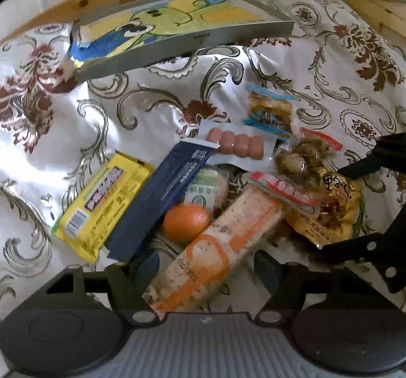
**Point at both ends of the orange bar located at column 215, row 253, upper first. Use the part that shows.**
column 271, row 191 and column 156, row 312

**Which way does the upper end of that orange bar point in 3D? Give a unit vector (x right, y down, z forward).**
x=0.69, y=-0.66, z=0.28

